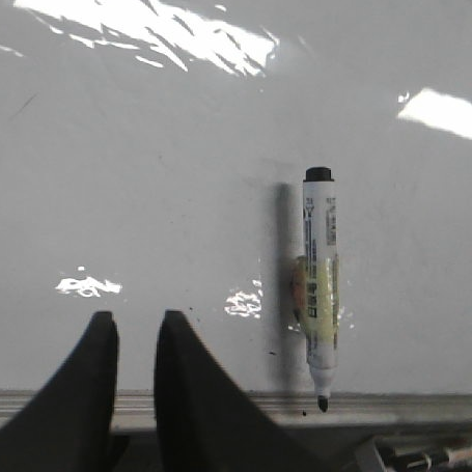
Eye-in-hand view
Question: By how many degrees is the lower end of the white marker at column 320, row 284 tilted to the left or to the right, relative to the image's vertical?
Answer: 1 deg to the right

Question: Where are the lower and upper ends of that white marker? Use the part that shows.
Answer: column 322, row 411 and column 318, row 167

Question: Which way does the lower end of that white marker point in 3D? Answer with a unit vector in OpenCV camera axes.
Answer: x=0.00, y=1.00, z=0.04

